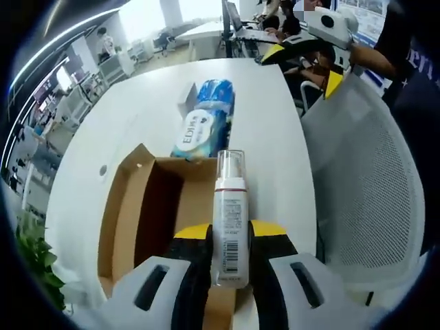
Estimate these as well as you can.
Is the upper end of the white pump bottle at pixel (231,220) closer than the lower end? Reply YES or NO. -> NO
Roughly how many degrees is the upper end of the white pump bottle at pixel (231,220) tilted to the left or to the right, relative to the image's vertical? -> left by 1 deg
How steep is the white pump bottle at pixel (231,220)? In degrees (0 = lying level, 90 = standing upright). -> 3 deg
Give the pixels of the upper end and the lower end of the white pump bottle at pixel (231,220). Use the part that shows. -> (230,150) and (231,289)
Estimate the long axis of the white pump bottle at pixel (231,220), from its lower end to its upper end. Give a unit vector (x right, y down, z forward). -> [0.02, -0.85, 0.53]
